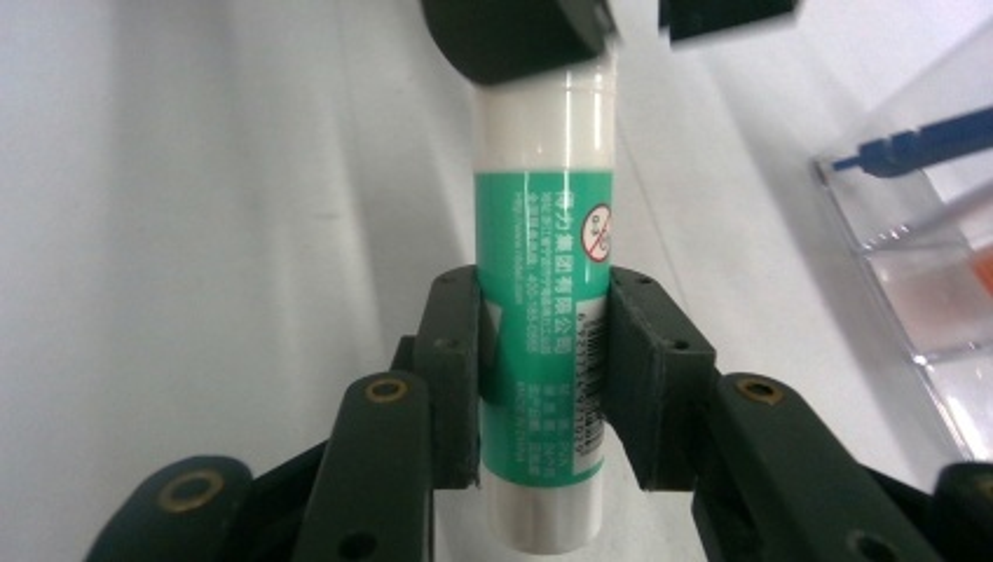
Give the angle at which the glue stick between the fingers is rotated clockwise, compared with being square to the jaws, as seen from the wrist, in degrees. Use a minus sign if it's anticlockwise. -2
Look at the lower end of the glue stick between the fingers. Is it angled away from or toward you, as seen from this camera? Away.
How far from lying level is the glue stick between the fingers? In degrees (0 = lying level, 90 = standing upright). 31 degrees.
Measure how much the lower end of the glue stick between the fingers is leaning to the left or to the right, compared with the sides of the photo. 0 degrees.
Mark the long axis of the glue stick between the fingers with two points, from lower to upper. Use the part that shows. (x=543, y=554) and (x=540, y=59)
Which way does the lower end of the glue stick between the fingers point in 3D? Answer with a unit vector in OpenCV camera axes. (0.02, 0.99, 0.15)
